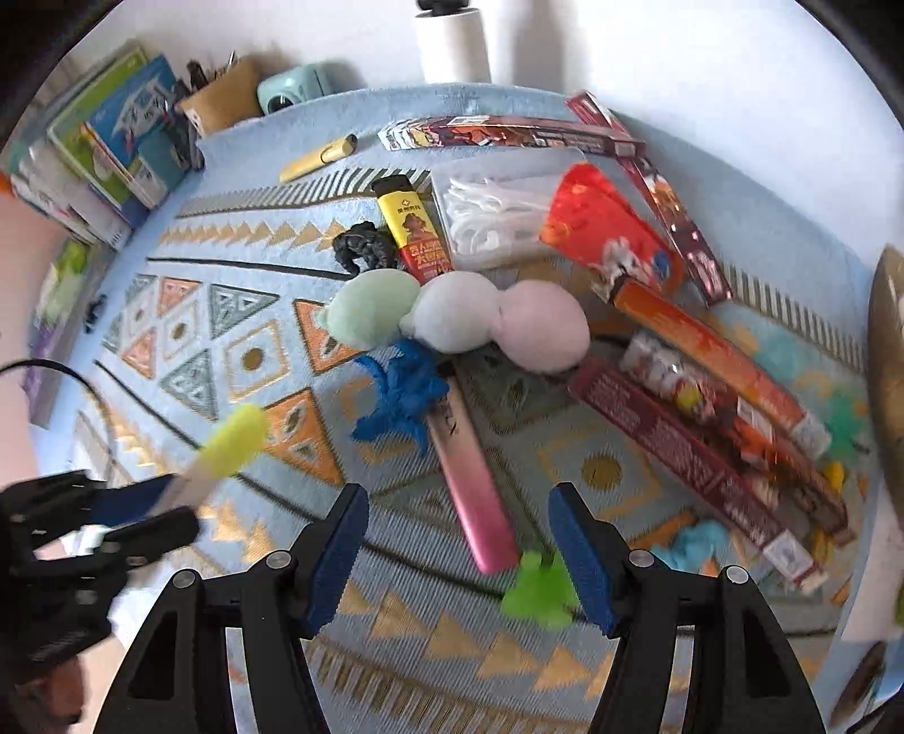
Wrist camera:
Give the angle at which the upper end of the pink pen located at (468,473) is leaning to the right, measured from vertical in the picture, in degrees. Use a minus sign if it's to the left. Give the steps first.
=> Ends: upper (434,373); lower (502,572)
Result: -19
